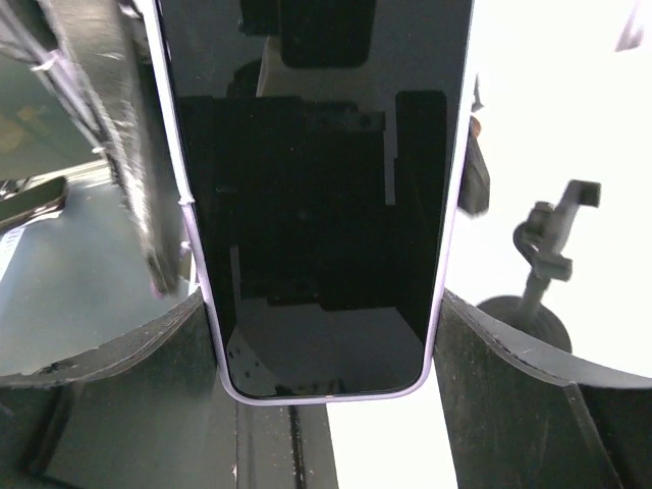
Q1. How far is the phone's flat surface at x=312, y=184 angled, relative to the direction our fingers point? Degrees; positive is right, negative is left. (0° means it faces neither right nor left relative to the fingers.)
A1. 4

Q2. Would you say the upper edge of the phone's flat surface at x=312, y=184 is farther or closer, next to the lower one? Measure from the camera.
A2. Closer.

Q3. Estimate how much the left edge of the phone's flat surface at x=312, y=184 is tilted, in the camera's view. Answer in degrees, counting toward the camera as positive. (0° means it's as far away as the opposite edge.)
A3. 1

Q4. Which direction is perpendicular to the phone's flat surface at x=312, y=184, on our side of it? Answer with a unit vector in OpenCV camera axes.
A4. (0.04, 0.46, -0.89)

